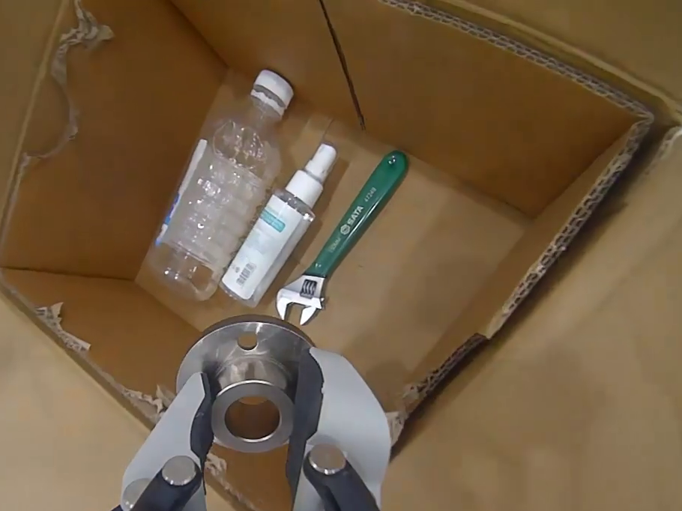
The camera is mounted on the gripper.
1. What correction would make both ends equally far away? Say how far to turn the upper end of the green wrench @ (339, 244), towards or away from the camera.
turn it 1° away from the camera
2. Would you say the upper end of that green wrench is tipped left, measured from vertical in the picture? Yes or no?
no
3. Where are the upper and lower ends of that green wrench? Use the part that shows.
(403, 153) and (285, 321)
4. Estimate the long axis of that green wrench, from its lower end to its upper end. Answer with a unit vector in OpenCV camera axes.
[0.58, -0.81, -0.04]
